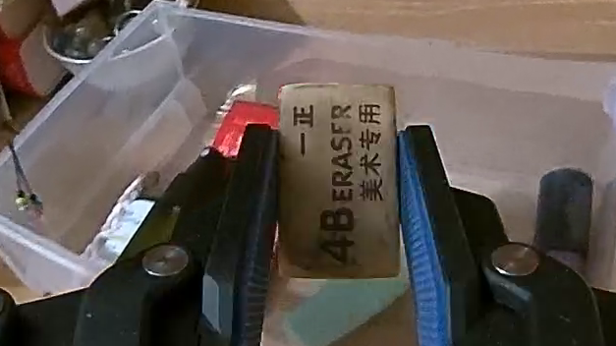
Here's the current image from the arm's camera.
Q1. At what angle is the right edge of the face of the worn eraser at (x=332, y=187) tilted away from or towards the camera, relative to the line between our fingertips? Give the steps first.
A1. Normal (right, down, forward): x=-0.09, y=-0.07, z=-0.99
Line between the fingertips: x=1.00, y=0.01, z=-0.03
Result: Towards by 3°.

